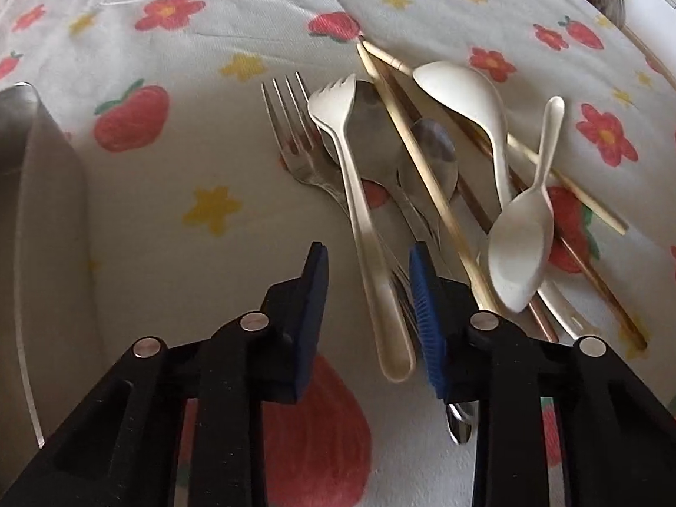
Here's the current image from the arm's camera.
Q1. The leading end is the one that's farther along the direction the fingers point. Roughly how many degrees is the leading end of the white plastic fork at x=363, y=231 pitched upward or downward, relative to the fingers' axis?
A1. upward by 58 degrees

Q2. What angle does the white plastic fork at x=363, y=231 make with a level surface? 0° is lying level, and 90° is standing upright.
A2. 15 degrees

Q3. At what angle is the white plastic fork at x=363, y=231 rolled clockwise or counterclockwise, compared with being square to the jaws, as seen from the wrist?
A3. counterclockwise by 17 degrees

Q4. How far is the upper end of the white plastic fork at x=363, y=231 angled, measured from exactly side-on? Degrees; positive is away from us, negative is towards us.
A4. 7

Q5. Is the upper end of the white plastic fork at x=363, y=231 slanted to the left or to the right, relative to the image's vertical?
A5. to the left

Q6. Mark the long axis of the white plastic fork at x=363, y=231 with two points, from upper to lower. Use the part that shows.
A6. x=326, y=80 and x=403, y=381

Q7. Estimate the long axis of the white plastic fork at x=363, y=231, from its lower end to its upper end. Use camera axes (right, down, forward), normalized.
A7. [-0.23, -0.97, 0.06]

